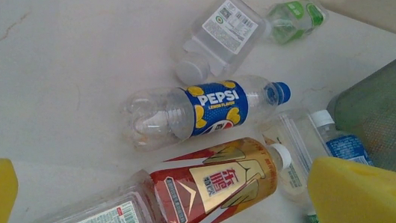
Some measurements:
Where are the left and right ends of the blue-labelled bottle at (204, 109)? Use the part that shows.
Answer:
(123, 127) and (289, 90)
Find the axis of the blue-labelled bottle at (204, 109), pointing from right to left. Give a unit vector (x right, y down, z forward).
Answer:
(-0.80, 0.19, -0.56)
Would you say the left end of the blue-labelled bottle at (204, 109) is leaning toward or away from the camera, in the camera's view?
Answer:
toward the camera
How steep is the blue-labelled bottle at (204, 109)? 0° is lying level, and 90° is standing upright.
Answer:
0 degrees
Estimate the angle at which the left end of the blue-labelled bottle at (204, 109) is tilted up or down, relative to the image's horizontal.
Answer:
13 degrees down
